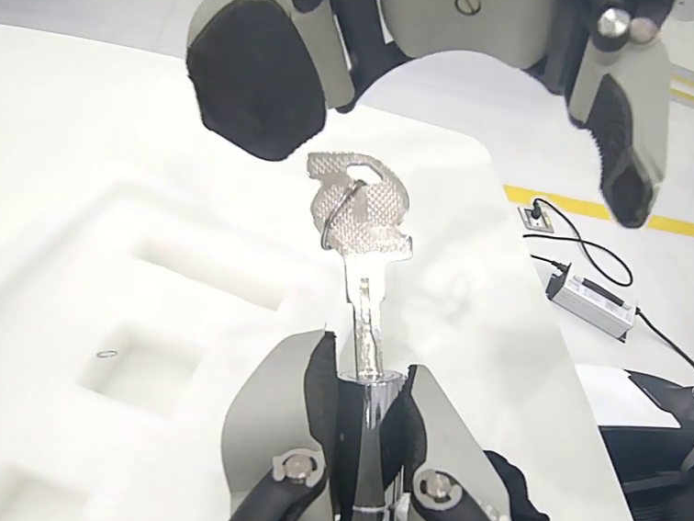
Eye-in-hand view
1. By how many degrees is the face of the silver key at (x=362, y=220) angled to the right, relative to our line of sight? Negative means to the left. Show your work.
Normal (right, down, forward): x=0.00, y=-0.22, z=-0.98
Result: 2
